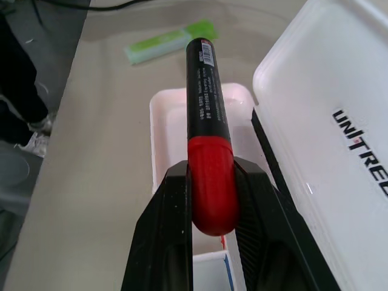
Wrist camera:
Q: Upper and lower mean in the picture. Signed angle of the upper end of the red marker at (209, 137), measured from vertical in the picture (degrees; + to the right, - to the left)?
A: -6
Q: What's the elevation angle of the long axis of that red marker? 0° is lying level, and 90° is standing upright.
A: 6°
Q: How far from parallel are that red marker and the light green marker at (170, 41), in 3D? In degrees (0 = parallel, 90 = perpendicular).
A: 64°
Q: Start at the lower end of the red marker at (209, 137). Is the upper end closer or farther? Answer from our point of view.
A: farther
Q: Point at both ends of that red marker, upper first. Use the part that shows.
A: (198, 38) and (219, 235)
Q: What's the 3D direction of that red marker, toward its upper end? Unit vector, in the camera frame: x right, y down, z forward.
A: [-0.04, -0.76, 0.65]
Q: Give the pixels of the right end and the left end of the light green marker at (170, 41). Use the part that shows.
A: (214, 24) and (127, 58)
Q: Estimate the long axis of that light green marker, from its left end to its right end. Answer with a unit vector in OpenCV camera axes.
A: [0.88, -0.44, 0.21]
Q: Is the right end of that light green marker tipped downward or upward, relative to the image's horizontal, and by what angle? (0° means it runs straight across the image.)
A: 21° up
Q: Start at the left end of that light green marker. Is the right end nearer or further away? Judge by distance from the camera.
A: further away
